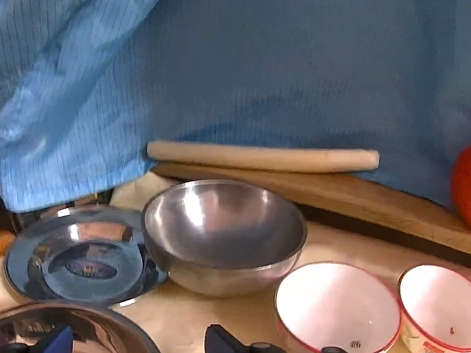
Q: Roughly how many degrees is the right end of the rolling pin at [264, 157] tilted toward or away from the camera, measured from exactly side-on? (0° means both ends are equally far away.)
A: Toward by 10°
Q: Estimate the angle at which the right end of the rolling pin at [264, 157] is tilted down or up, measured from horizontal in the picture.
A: Down by 3°
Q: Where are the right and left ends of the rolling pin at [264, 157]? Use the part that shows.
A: [378, 169] and [147, 155]
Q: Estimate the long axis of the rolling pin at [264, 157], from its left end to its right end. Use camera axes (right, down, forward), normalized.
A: [0.97, 0.05, -0.24]
